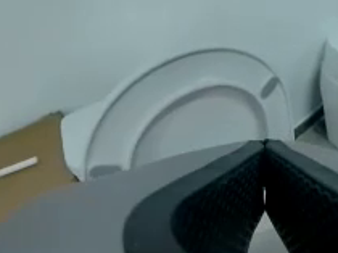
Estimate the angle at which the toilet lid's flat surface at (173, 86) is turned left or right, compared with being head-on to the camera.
20° right.
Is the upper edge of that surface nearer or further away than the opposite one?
Nearer.
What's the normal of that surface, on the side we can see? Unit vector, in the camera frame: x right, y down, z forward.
x=0.32, y=0.45, z=-0.83
